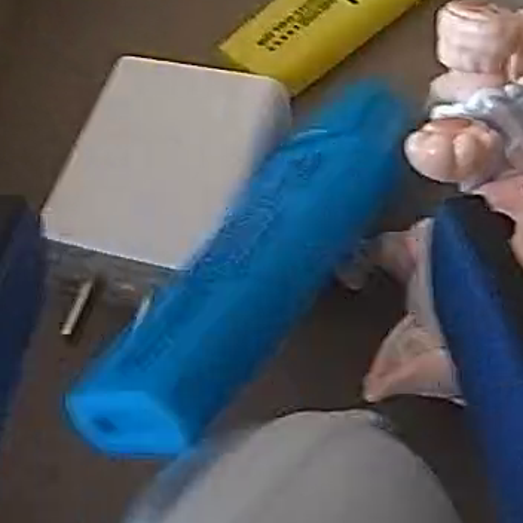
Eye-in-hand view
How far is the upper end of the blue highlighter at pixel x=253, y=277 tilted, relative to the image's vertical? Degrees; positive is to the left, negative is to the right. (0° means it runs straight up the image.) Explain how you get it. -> Ends: upper x=388, y=85; lower x=111, y=463
Result: -36
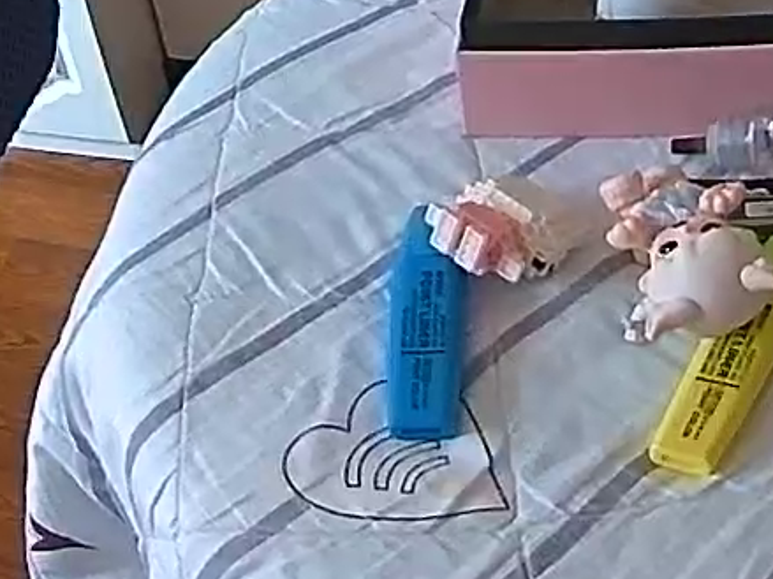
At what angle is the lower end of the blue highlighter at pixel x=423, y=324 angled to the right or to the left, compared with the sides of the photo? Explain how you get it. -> Ends: lower x=424, y=440; upper x=423, y=206
Result: 0°
